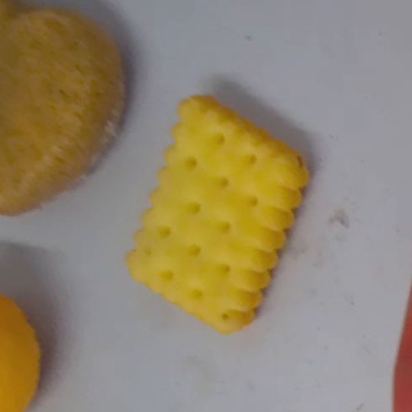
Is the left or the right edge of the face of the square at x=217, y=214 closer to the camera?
the right edge

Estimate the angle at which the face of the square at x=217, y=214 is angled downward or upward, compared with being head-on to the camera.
9 degrees upward

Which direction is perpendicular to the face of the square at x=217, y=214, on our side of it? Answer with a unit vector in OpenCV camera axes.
(-0.52, -0.14, -0.84)

